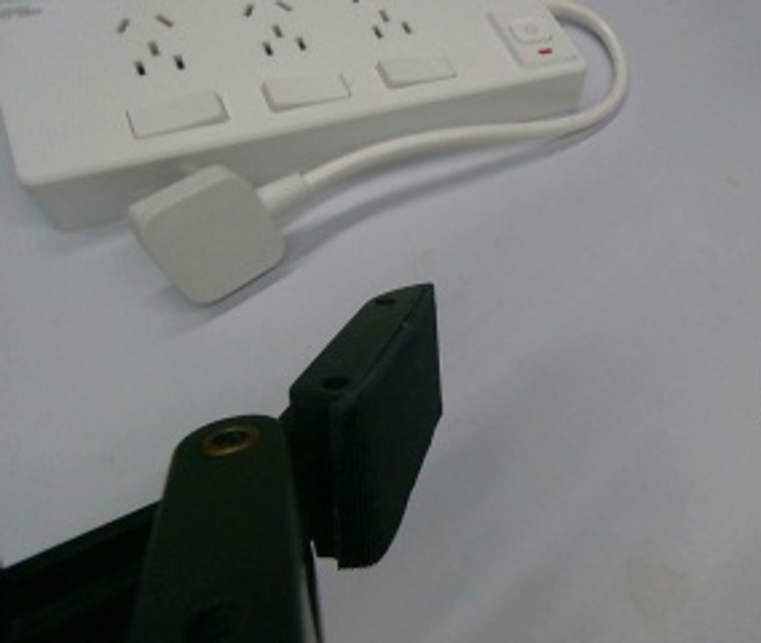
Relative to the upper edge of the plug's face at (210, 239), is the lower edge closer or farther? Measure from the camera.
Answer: farther
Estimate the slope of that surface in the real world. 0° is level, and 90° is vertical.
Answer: 59 deg
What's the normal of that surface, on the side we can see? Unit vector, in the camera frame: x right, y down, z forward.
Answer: x=0.45, y=0.38, z=-0.81
